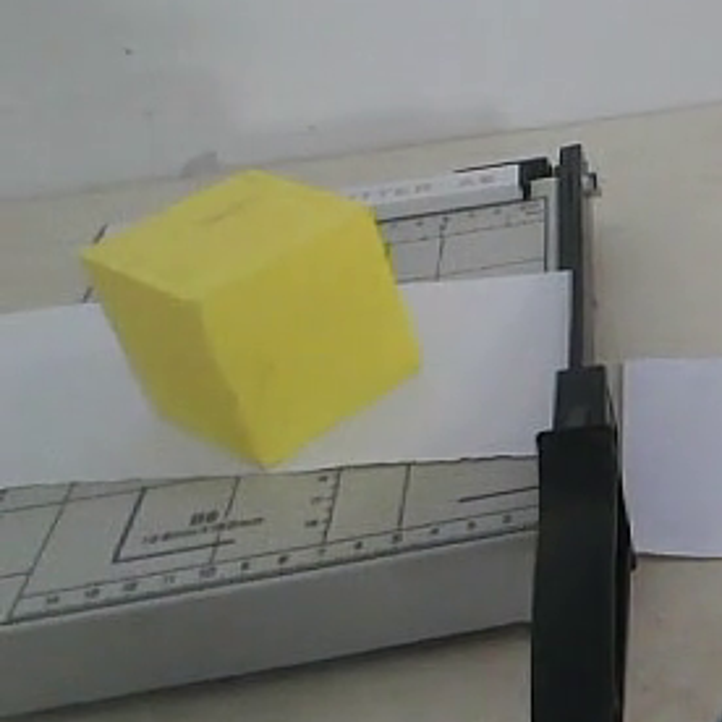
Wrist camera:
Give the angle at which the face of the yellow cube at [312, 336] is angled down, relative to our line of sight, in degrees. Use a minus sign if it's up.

19

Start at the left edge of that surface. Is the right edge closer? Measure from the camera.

nope

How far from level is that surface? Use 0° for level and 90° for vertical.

90°

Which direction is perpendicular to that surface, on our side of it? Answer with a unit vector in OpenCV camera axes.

(0.60, 0.28, -0.75)

